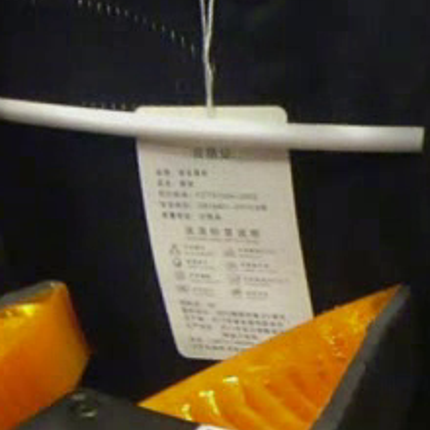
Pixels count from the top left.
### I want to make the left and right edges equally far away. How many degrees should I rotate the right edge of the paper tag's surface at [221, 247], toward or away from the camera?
turn it 19° away from the camera

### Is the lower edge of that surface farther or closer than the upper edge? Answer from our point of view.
farther

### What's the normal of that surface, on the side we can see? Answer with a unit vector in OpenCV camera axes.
(-0.32, 0.27, -0.91)

